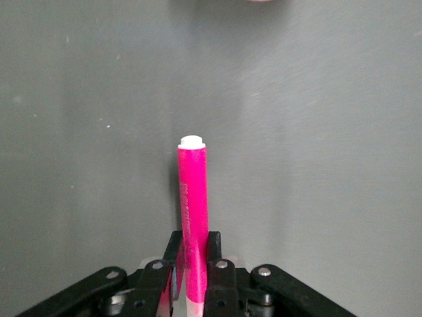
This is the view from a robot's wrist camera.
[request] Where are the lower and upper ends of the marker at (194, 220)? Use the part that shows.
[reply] (197, 316) and (191, 135)
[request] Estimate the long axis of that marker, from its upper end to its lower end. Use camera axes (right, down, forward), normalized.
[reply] x=0.01, y=0.99, z=0.16
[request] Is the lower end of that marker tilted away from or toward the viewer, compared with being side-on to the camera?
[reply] away
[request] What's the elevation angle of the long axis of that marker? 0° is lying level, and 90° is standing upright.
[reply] 5°
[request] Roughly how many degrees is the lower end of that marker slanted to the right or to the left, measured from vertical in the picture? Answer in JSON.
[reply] {"direction": "right", "degrees": 2}
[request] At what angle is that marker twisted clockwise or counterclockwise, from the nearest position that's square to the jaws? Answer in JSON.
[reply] {"direction": "none", "degrees": 0}
